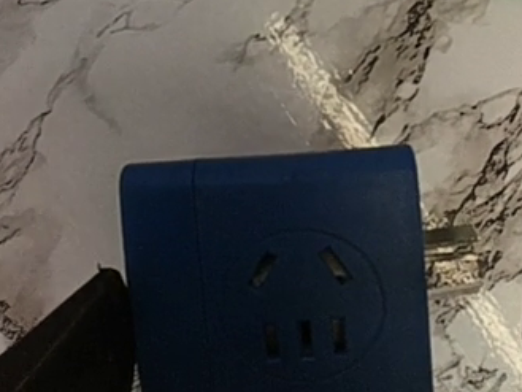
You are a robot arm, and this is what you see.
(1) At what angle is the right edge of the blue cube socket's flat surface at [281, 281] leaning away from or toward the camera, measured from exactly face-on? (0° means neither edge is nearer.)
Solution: 4 deg toward
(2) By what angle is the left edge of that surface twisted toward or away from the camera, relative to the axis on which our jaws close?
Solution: 1 deg toward
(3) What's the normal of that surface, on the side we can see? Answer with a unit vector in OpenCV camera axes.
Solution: [-0.11, 0.06, -0.99]
